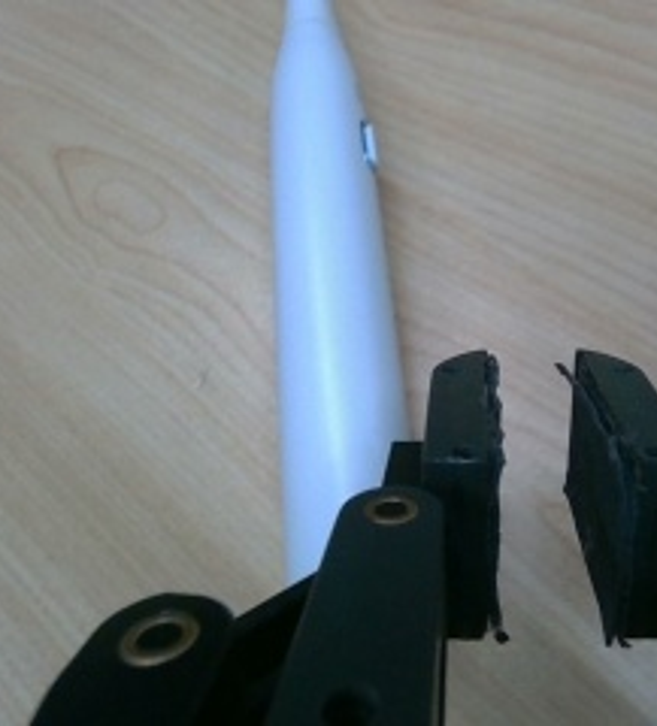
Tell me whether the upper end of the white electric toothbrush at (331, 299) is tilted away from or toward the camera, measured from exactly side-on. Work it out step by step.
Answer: Ends: upper (316, 0); lower (347, 574)
Axis, lower to upper (right, down, forward): [-0.04, -0.91, 0.42]
Result: Away.
